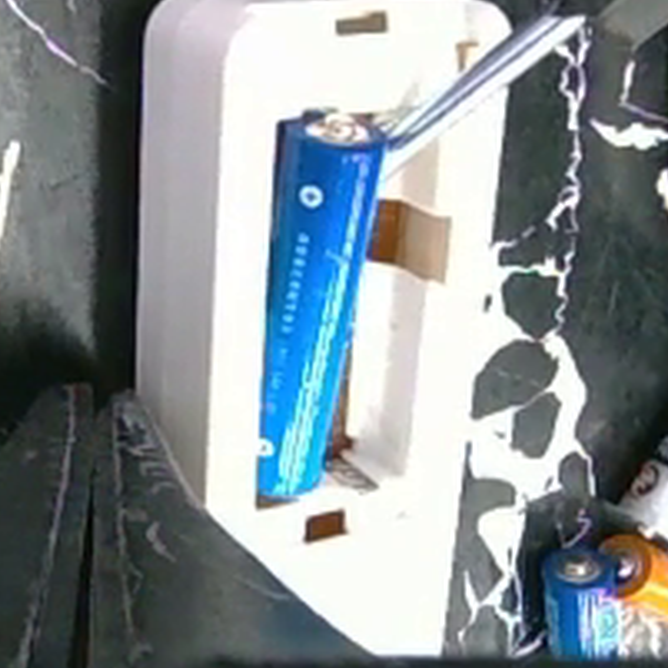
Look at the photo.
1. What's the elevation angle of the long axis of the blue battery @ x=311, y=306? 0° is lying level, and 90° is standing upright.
5°.
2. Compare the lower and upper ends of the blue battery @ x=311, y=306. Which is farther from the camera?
Lower.
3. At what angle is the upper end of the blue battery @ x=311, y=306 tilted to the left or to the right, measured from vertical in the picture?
7° right.
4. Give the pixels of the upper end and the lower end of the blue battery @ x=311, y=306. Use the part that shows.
x=333, y=113 and x=288, y=500
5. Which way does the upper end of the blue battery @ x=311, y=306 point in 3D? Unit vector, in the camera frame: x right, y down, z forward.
(0.11, -0.89, -0.44)
